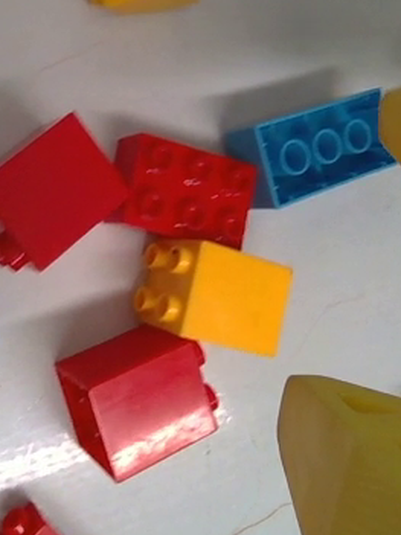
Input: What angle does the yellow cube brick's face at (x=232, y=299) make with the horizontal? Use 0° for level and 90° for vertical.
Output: 0°
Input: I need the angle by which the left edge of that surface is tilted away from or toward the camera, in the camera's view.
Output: 35° toward
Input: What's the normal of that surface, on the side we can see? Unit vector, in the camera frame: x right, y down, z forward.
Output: [0.53, 0.07, -0.84]
